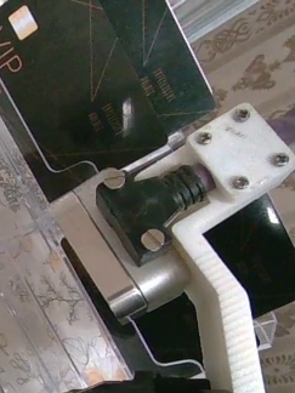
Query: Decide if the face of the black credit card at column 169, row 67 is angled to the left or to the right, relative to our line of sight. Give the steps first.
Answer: Normal (right, down, forward): (0.26, -0.01, -0.97)
Result: Right
